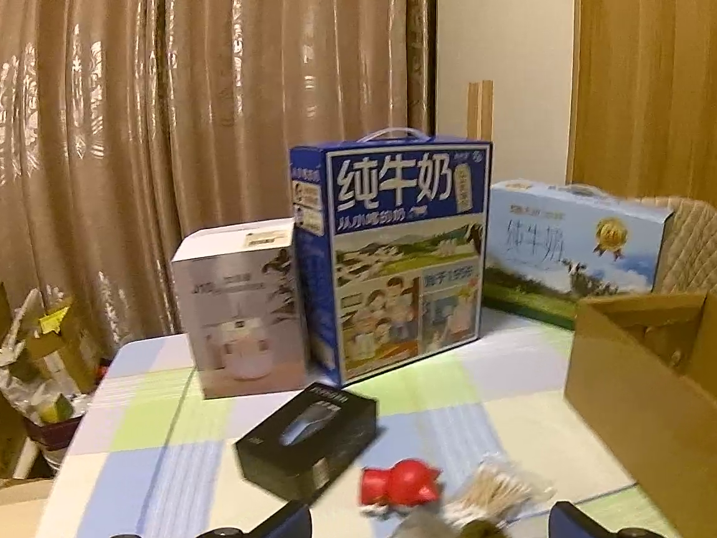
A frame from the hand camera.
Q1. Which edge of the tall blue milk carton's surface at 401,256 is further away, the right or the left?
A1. right

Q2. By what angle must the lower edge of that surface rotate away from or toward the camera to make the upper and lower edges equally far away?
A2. turn it 17° toward the camera

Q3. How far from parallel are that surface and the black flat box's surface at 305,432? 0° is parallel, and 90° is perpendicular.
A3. 88°

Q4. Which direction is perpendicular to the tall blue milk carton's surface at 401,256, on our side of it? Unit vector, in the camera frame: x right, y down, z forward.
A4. [0.47, 0.26, -0.85]

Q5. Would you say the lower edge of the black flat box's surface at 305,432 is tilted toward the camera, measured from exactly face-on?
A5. yes

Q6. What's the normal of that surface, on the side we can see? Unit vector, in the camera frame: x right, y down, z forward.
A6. [-0.03, -0.94, -0.33]

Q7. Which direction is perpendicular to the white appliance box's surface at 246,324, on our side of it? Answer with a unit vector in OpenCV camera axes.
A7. [0.08, 0.32, -0.94]

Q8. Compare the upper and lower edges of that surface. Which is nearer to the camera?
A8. upper

